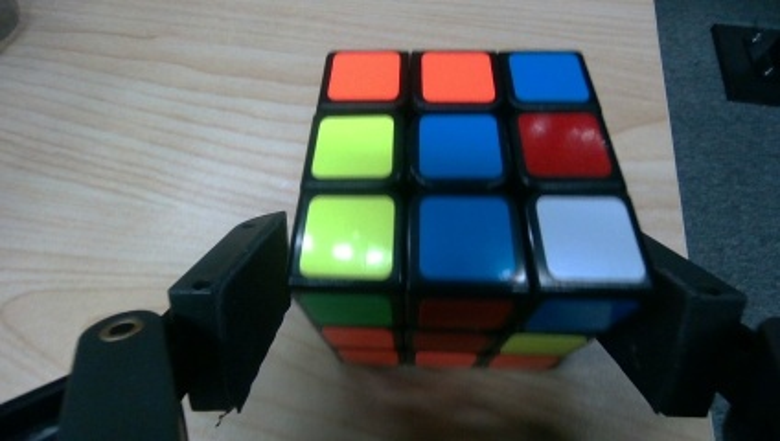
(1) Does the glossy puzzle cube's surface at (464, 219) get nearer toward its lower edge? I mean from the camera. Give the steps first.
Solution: Normal (right, down, forward): [-0.03, -0.41, -0.91]
Result: Yes.
